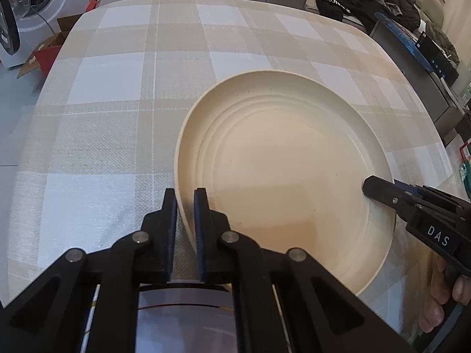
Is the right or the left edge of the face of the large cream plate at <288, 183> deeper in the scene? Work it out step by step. Normal (right, down, forward): [0.26, -0.33, -0.91]
Result: The right edge.
